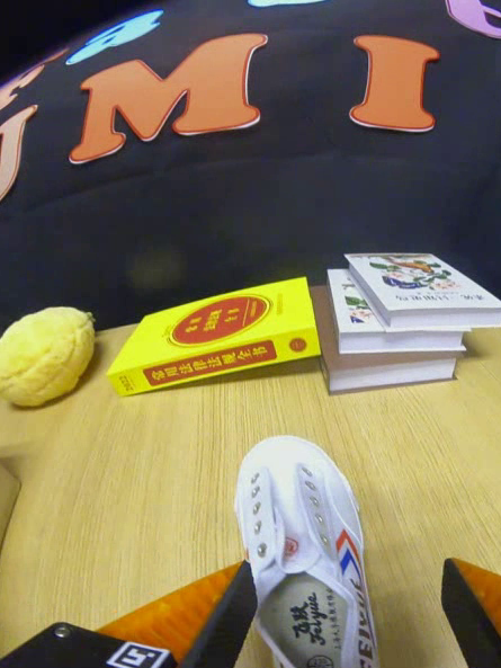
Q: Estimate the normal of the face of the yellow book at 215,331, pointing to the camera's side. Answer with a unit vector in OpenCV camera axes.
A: [-0.26, -0.83, -0.49]
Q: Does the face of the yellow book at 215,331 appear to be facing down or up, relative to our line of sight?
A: up
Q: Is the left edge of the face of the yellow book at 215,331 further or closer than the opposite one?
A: further
